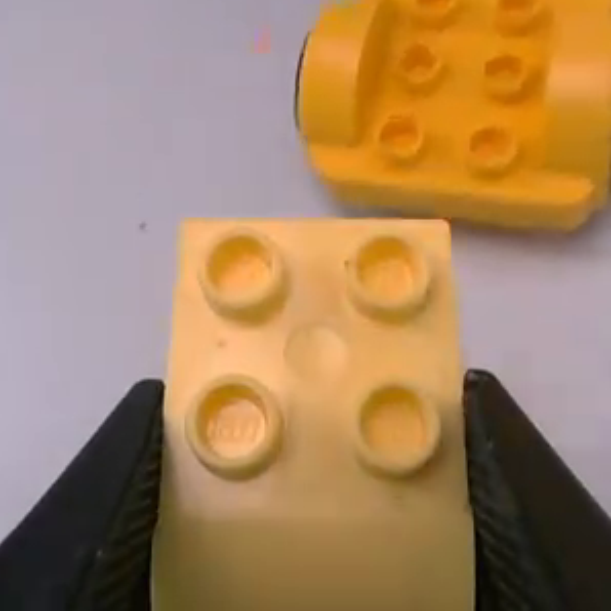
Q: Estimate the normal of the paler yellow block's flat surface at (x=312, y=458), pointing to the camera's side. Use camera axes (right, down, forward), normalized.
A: [-0.03, -0.19, -0.98]
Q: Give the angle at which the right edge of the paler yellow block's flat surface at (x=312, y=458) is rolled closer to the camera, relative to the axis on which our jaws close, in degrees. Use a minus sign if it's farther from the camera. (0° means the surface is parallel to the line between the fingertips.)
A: 1
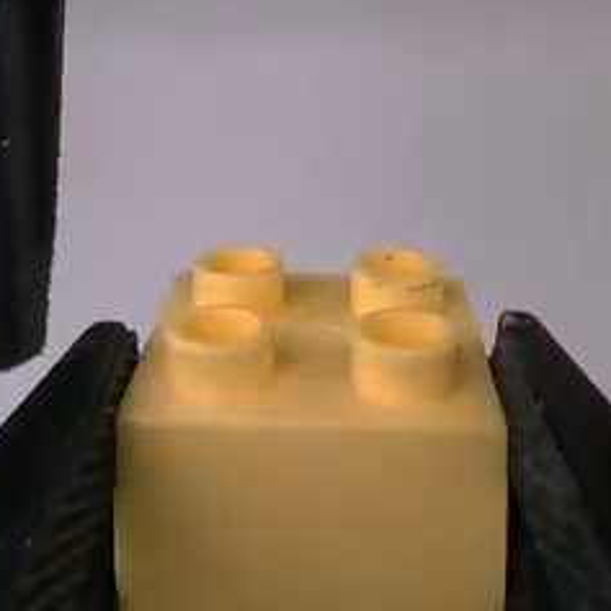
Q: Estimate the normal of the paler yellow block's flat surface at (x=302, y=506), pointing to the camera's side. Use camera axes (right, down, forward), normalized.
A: [-0.03, 0.39, -0.92]
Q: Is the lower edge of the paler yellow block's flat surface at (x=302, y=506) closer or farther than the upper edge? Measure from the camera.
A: Farther.
